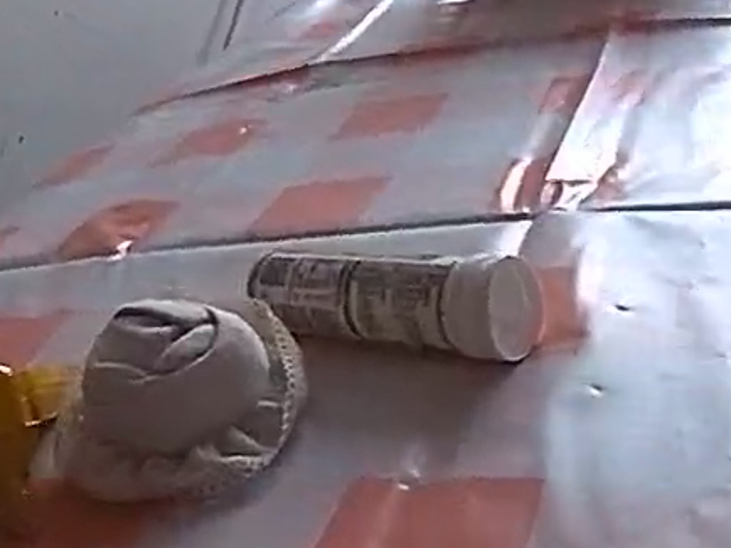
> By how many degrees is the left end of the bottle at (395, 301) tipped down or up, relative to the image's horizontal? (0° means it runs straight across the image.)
Up by 4°.
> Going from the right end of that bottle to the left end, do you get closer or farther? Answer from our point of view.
Farther.
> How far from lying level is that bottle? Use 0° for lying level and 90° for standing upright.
1°.
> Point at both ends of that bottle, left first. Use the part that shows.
(247, 292) and (543, 313)
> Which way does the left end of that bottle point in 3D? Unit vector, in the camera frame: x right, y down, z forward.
(-0.80, -0.04, 0.60)
